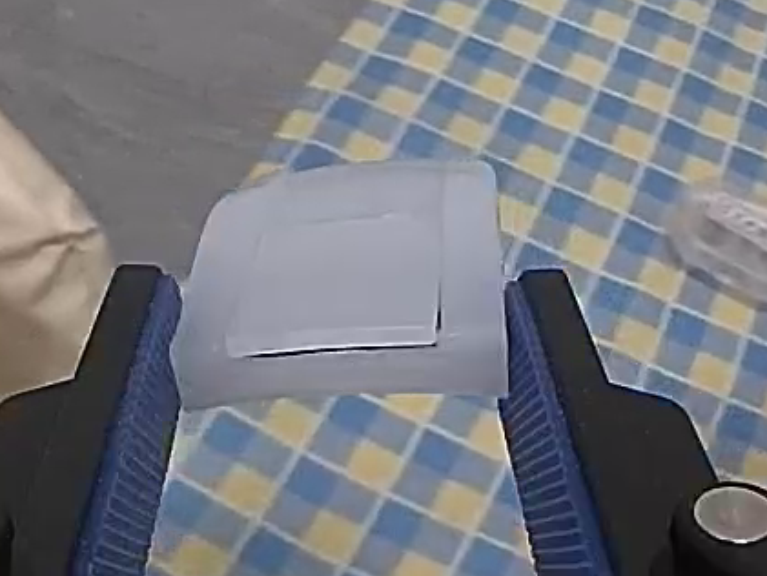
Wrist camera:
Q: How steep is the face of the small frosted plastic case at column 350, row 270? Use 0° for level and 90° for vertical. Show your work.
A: Normal (right, down, forward): x=0.01, y=-0.52, z=-0.85
Up: x=0.10, y=-0.48, z=-0.87
Result: 6 deg
